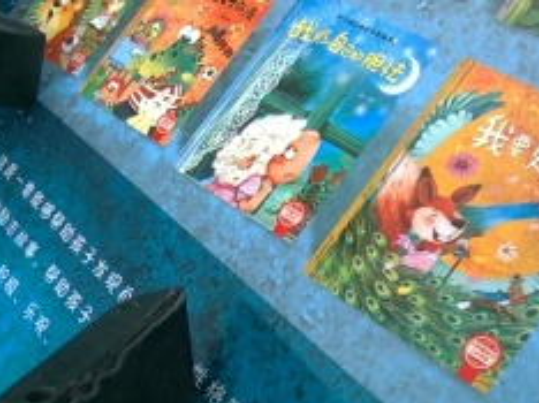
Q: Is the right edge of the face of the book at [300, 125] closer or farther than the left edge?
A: closer
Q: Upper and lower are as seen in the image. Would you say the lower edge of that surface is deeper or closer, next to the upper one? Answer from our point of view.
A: closer
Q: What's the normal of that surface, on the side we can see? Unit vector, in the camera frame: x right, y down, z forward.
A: [-0.52, -0.35, -0.78]
